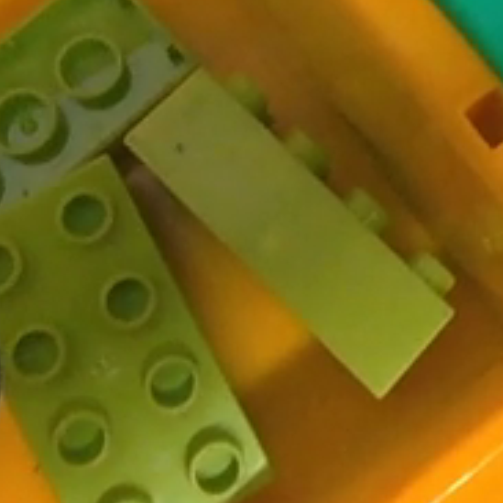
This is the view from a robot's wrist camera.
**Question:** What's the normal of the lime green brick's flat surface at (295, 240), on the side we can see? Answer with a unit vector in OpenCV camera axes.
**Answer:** x=-0.10, y=-0.09, z=-0.99

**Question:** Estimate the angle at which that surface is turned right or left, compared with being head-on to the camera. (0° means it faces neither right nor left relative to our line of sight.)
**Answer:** Left by 4°.

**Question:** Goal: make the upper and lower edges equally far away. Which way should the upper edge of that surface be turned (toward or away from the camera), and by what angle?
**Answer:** Turn it toward the camera by 6°.

